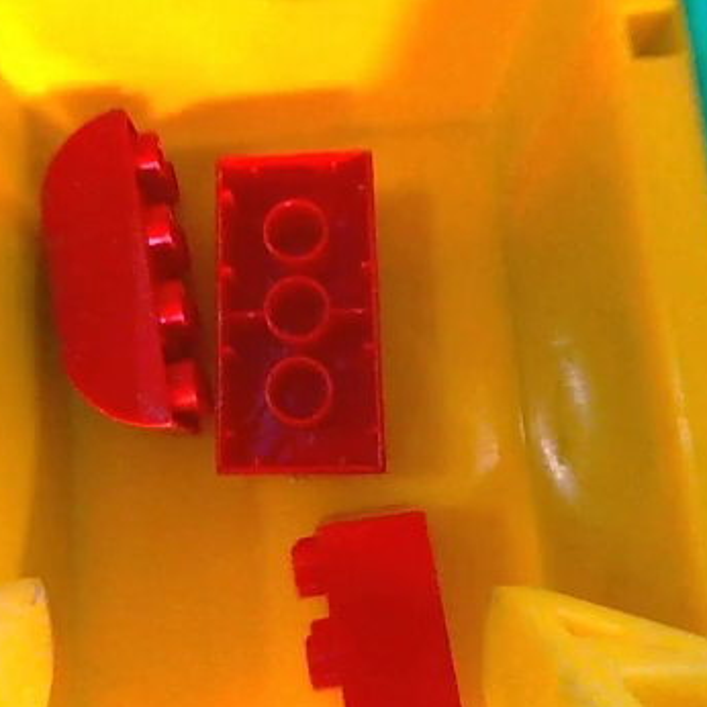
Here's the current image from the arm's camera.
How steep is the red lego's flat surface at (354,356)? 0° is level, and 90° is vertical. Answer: 1 degree
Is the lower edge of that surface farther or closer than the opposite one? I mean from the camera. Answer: closer
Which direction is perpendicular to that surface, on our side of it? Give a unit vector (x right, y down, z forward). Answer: x=0.01, y=-0.16, z=-0.99
